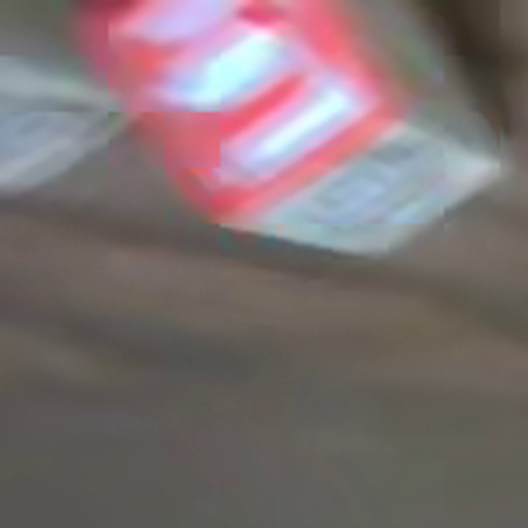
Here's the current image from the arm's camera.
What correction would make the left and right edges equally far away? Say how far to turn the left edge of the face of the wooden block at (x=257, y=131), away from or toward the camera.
Turn it 36° toward the camera
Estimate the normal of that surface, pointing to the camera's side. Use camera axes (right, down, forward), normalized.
x=-0.59, y=-0.02, z=-0.81
